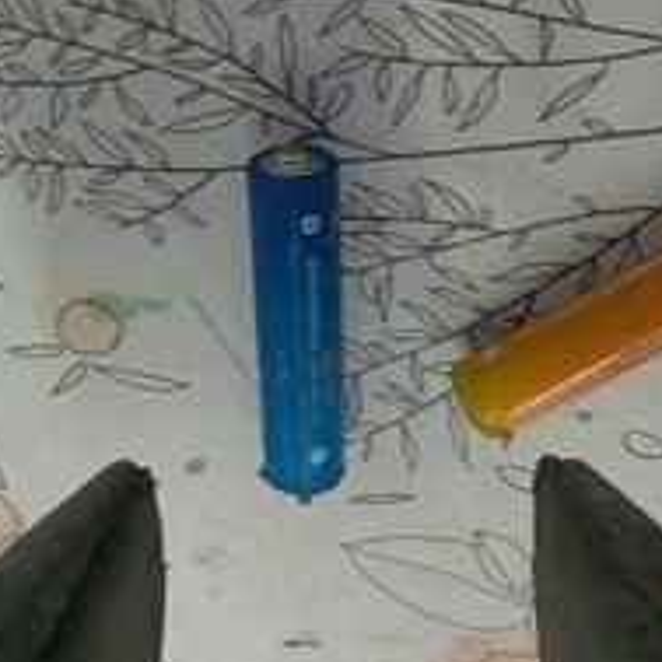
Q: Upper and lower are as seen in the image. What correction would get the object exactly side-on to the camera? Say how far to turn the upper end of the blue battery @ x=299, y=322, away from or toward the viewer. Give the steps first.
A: Ends: upper x=292, y=144; lower x=306, y=499
Axis, lower to upper (right, down, forward): x=-0.03, y=-0.86, z=-0.50
Result: turn it 30° away from the viewer
